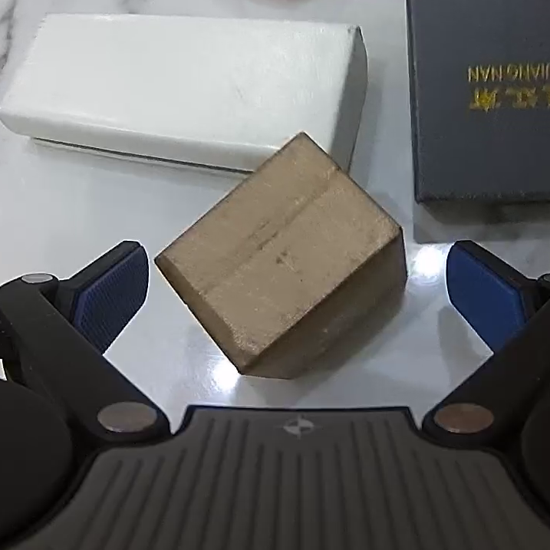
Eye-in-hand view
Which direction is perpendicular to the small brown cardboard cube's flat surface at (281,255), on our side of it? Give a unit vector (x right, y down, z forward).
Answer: [-0.20, -0.21, -0.96]
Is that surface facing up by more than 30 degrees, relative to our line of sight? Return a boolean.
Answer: False
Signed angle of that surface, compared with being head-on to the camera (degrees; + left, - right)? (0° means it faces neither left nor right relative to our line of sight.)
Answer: 11
